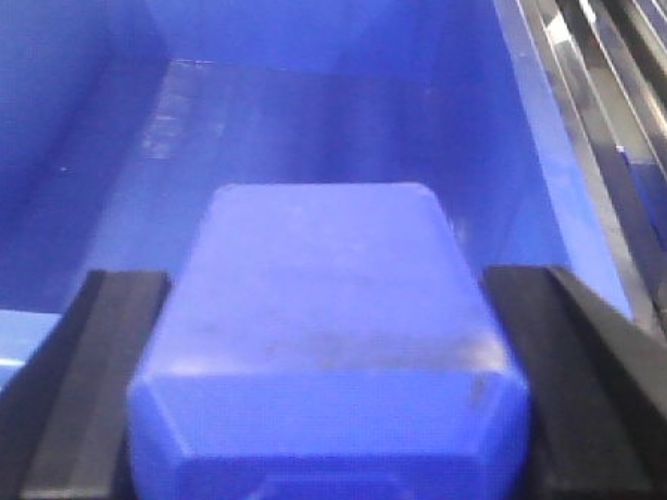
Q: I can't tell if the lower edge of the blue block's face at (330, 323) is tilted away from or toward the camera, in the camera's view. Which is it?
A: toward the camera
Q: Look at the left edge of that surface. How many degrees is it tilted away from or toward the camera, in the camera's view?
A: 1° toward the camera
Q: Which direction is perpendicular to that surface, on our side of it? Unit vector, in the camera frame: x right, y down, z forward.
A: (0.01, -0.88, -0.48)
